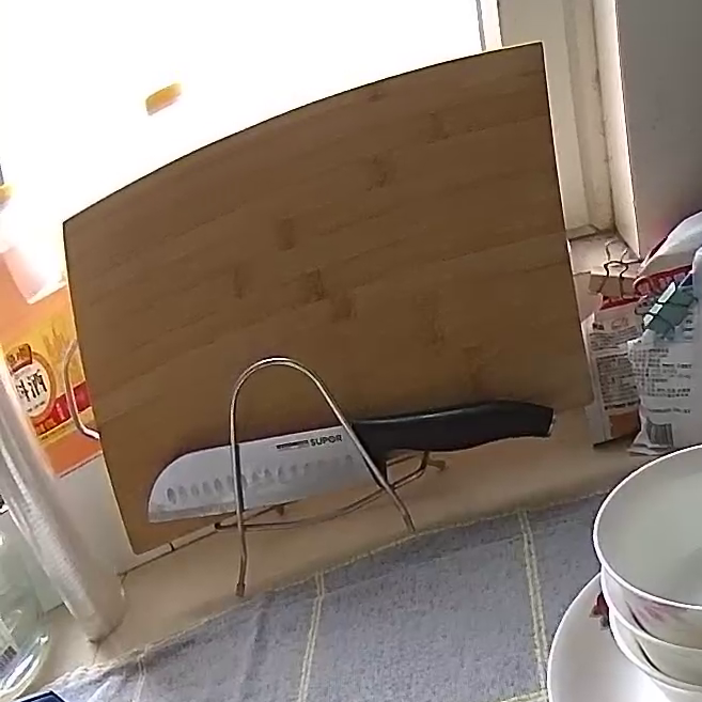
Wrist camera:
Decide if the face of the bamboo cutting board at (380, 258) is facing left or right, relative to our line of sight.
Left.
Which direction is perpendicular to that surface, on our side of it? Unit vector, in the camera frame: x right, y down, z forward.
(-0.22, 0.05, -0.97)
